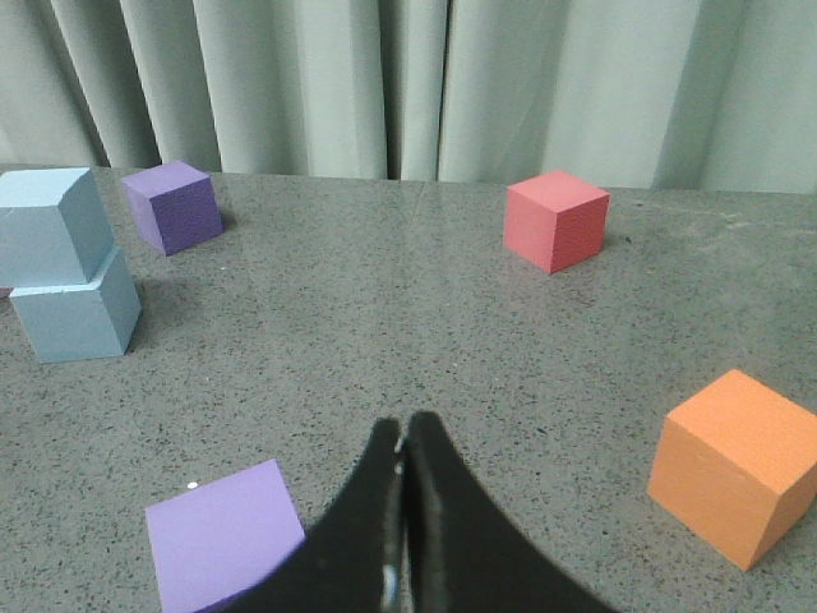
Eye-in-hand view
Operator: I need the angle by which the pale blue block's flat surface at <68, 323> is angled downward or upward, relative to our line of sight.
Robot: downward by 38 deg
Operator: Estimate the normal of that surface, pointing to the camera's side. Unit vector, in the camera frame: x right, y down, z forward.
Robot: [0.12, 0.57, -0.81]
